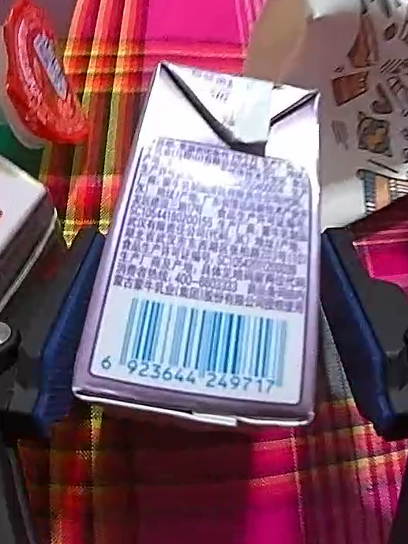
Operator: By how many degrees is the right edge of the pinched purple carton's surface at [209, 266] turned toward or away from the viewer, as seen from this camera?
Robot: 5° away from the viewer
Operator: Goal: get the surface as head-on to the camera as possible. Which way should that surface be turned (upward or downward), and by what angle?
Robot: Turn it 20° downward
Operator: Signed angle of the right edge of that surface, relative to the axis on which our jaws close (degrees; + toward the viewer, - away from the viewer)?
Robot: -5
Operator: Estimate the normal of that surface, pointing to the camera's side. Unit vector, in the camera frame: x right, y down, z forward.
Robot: [0.07, -0.33, -0.94]
